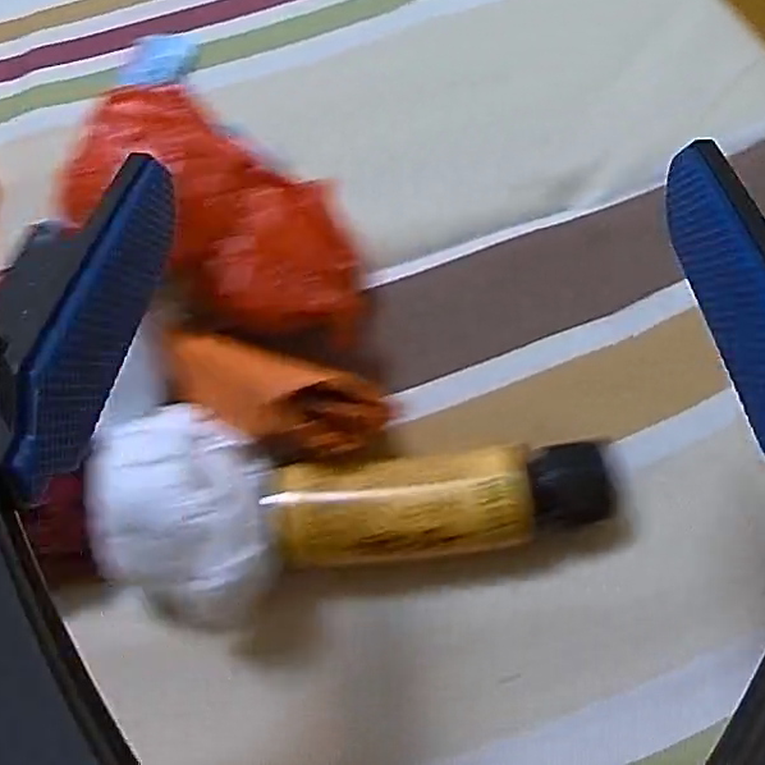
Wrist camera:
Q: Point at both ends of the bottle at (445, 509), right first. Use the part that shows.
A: (618, 481) and (269, 520)
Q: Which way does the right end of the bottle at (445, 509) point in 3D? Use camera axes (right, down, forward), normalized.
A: x=0.99, y=-0.10, z=-0.03
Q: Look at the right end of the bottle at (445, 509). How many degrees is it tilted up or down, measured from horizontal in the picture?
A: Up by 6 deg
